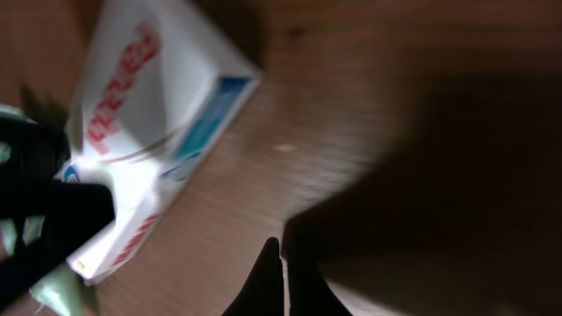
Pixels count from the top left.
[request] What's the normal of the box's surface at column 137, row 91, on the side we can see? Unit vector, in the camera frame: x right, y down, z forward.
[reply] (-0.39, 0.19, -0.90)
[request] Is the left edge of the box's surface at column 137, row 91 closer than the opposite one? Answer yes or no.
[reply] no
